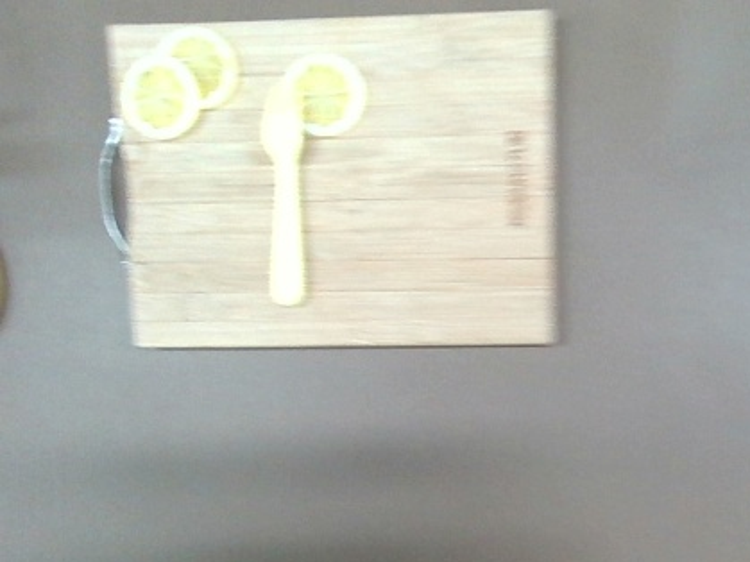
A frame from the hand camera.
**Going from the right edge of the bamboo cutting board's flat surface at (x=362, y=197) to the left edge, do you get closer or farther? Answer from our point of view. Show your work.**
Normal (right, down, forward): x=-0.34, y=-0.07, z=-0.94
Result: Farther

